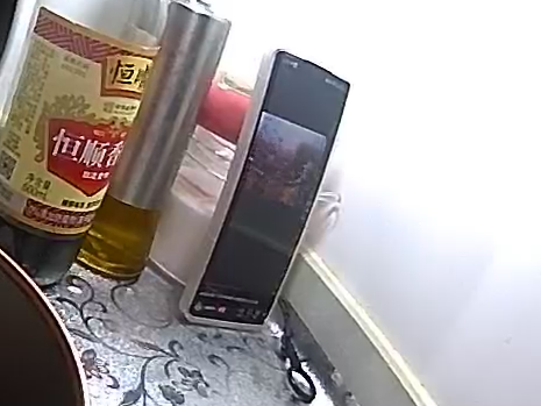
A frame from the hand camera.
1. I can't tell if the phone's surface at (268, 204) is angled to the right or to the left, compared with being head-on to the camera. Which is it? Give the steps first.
Normal (right, down, forward): [0.64, 0.39, -0.66]
Result: right
